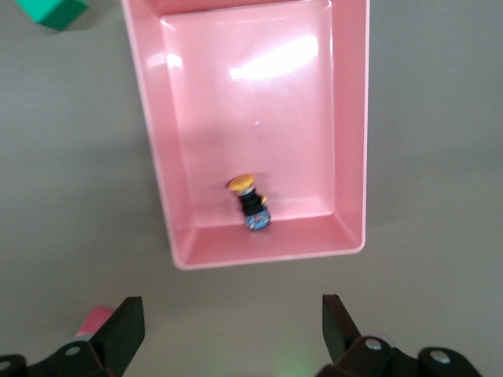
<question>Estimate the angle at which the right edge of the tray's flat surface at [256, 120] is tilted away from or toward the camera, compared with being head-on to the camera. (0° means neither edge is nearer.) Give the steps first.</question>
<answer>Normal (right, down, forward): [0.01, 0.33, -0.94]
Result: 1° away from the camera</answer>
